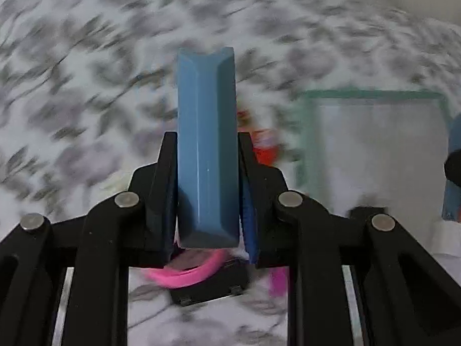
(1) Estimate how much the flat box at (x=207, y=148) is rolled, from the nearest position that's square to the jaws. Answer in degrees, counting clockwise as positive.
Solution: -2
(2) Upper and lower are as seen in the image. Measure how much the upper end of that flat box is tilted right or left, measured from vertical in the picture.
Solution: 2 degrees left
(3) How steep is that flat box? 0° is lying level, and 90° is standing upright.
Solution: 13 degrees
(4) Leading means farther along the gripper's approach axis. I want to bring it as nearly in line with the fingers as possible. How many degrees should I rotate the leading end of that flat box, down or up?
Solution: Turn it 53 degrees down
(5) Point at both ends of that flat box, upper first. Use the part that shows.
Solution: (x=204, y=48) and (x=211, y=248)
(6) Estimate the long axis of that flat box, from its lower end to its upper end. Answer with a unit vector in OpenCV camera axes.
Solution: (-0.05, -1.00, 0.01)
